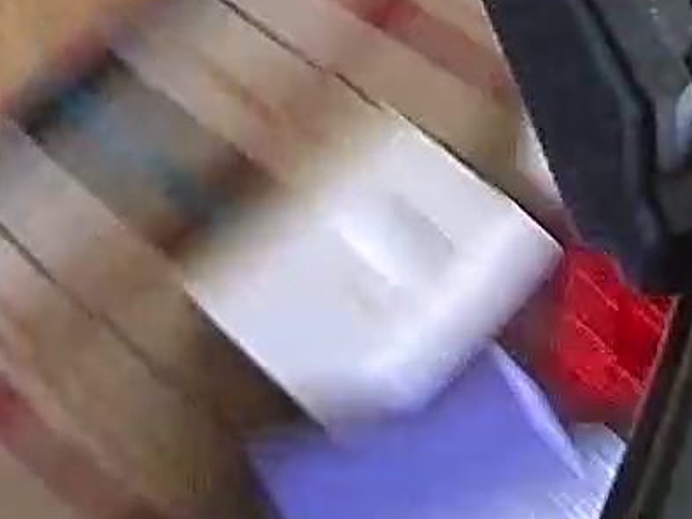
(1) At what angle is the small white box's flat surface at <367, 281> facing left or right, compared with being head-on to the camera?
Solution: 2° right
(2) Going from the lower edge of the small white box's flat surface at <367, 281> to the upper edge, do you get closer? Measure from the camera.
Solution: no
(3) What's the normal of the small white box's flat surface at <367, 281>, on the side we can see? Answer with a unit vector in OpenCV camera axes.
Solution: x=0.02, y=-0.28, z=-0.96
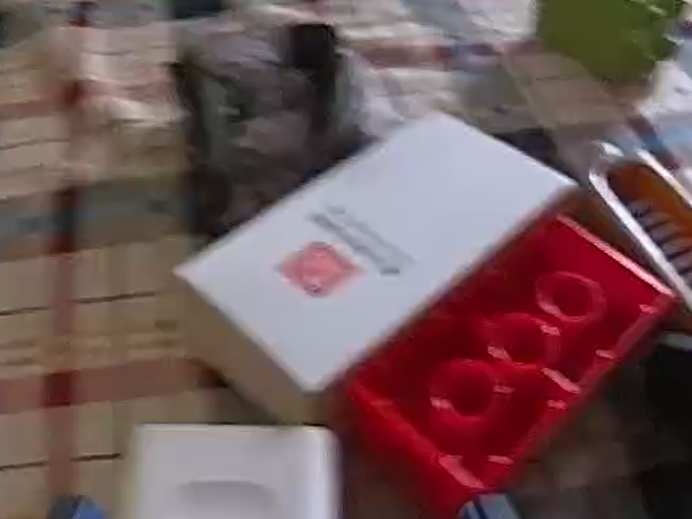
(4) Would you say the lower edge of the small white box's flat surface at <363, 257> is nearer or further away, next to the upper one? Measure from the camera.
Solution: nearer
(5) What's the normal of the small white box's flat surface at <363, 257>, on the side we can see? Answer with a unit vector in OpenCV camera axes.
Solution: x=0.01, y=-0.66, z=-0.76
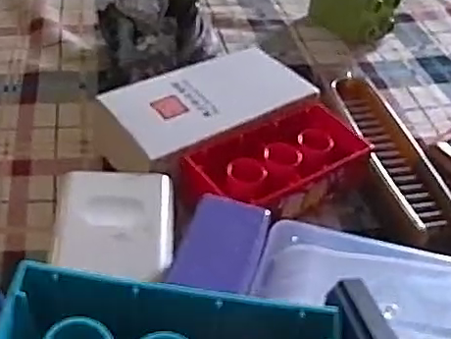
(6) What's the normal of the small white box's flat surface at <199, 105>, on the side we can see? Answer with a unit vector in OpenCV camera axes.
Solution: x=0.10, y=-0.72, z=-0.69
